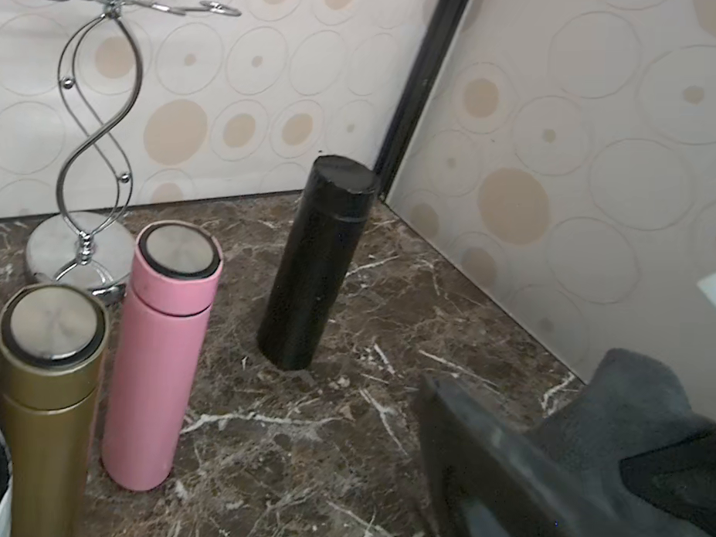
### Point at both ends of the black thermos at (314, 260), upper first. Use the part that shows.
(350, 158) and (276, 367)

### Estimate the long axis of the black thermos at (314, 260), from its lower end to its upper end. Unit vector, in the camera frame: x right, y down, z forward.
x=0.34, y=-0.76, z=-0.56

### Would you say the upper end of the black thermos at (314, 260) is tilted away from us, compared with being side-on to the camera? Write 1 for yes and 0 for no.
0

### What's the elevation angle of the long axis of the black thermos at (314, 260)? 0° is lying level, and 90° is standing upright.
90°

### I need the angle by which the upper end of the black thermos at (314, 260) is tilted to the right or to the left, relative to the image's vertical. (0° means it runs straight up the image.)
to the right by 20°

